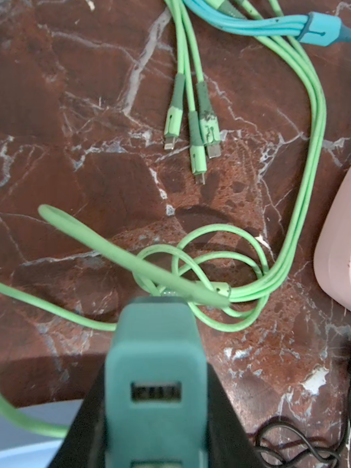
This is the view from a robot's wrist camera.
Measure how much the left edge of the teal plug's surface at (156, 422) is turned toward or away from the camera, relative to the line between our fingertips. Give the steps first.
Normal (right, down, forward): x=0.05, y=0.10, z=-0.99
Line between the fingertips: x=1.00, y=-0.01, z=0.07
Result: away from the camera by 1°
